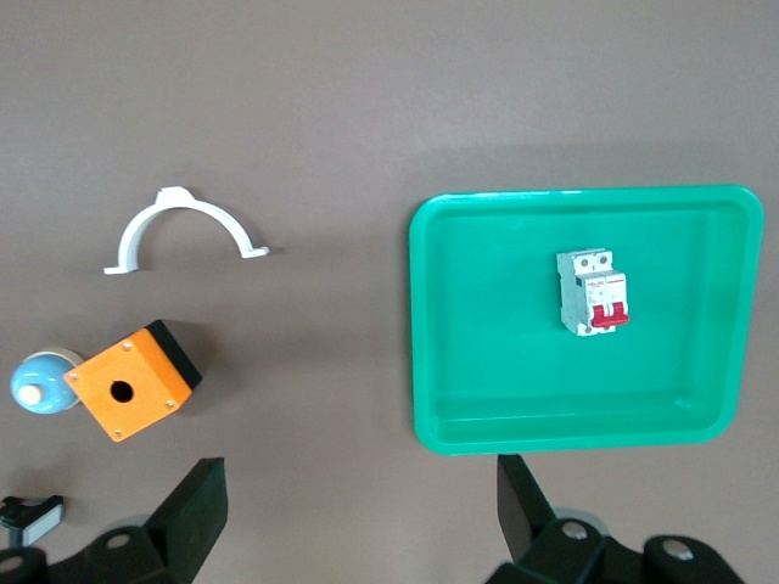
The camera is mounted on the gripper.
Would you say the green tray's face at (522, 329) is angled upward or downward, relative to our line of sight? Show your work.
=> Normal (right, down, forward): (0.02, 0.23, -0.97)
Result: down
